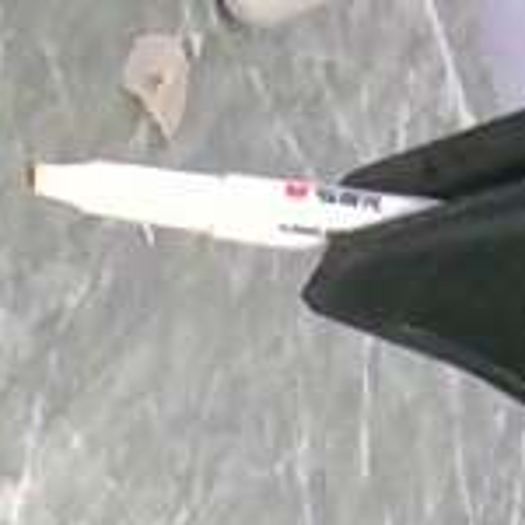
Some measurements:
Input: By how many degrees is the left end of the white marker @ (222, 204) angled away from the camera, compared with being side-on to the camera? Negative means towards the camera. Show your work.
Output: Ends: left (27, 184); right (430, 224)
Axis, right to left (right, down, forward): [-0.98, -0.16, -0.14]
Result: -7
